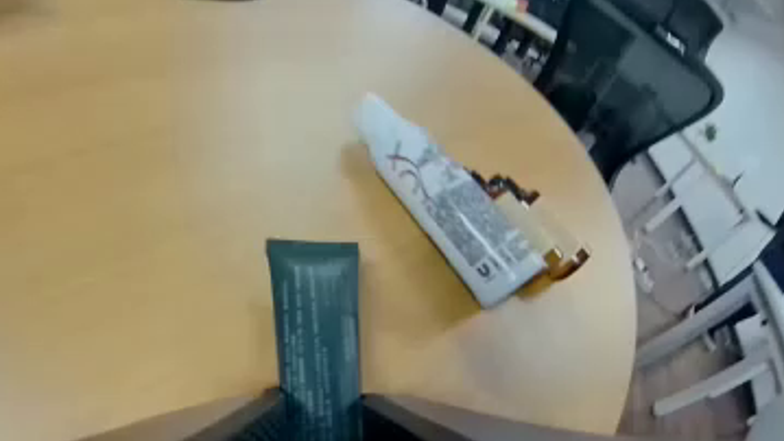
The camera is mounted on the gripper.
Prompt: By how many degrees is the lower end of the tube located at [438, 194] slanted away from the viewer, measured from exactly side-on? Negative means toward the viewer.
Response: -20

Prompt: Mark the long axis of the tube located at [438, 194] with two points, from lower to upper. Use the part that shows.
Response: [517, 290] and [356, 105]

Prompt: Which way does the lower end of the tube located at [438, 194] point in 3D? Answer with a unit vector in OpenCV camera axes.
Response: (0.57, 0.75, -0.33)

